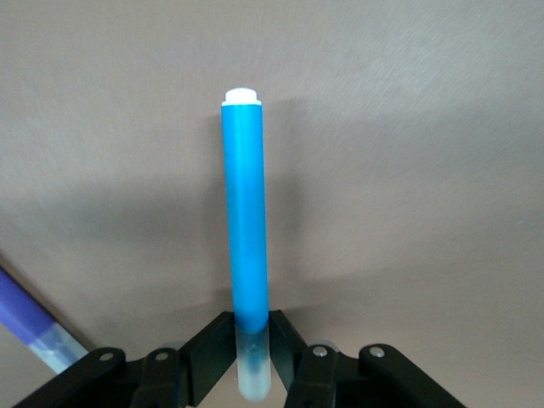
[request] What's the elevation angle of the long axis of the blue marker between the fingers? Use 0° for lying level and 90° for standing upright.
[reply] 0 deg
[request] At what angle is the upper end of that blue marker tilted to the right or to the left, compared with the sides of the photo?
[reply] Left by 3 deg
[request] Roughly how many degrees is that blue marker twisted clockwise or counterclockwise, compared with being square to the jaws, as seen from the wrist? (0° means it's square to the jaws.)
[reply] CCW by 1 deg
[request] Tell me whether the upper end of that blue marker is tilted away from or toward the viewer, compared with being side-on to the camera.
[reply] Toward
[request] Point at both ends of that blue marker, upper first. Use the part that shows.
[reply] (240, 88) and (256, 400)
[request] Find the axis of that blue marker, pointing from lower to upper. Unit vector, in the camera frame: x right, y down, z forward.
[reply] x=-0.04, y=-0.98, z=-0.18
